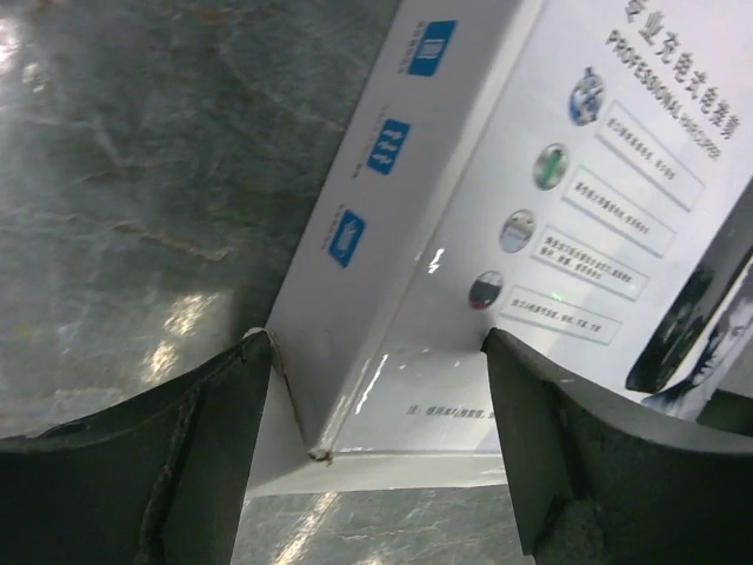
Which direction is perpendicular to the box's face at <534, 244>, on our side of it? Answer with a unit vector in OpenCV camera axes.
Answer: x=0.47, y=0.41, z=-0.78
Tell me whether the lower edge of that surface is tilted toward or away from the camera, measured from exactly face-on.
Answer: away
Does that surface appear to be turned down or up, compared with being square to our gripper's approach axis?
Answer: up
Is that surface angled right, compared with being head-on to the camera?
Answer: yes
